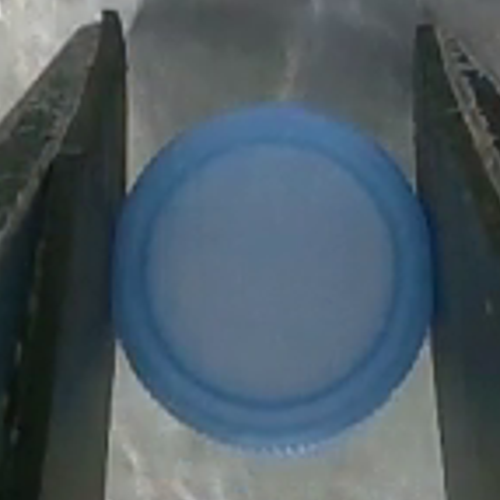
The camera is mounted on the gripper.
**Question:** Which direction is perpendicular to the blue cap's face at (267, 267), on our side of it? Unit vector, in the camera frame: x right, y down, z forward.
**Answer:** x=-0.07, y=0.00, z=-1.00

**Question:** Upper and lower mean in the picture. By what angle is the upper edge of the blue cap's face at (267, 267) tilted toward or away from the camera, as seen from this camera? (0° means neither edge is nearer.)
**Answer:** 1 degree toward

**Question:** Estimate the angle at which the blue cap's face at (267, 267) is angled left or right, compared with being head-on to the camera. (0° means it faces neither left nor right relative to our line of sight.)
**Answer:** 3 degrees left

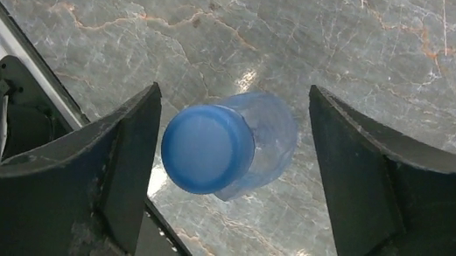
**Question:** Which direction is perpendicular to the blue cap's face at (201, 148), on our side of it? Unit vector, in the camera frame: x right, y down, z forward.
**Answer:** x=-0.20, y=-0.03, z=-0.98

